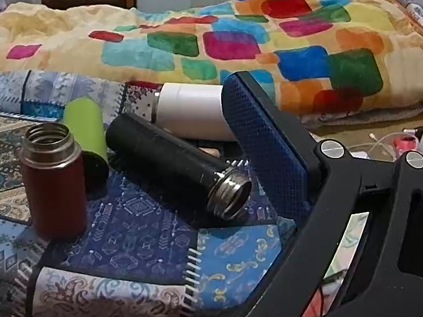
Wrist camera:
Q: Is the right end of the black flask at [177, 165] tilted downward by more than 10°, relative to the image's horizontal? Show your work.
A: Ends: right [245, 203]; left [110, 124]
Result: yes
